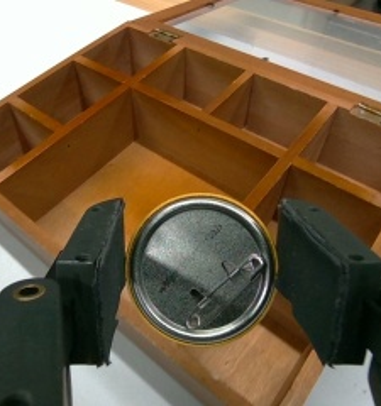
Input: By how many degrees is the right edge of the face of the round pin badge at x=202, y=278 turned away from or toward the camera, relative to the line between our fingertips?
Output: toward the camera by 6 degrees
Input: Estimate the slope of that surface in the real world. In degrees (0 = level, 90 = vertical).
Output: 23 degrees
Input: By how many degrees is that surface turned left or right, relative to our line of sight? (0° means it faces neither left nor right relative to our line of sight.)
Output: 0 degrees
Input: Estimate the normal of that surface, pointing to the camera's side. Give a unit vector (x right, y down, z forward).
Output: (-0.04, -0.25, -0.97)
